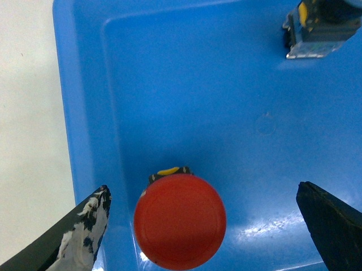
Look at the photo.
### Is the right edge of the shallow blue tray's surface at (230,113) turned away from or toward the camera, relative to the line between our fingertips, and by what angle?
away by 3 degrees

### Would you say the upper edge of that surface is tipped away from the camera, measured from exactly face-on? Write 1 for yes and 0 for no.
1

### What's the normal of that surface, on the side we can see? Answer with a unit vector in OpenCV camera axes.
x=0.01, y=-0.15, z=-0.99

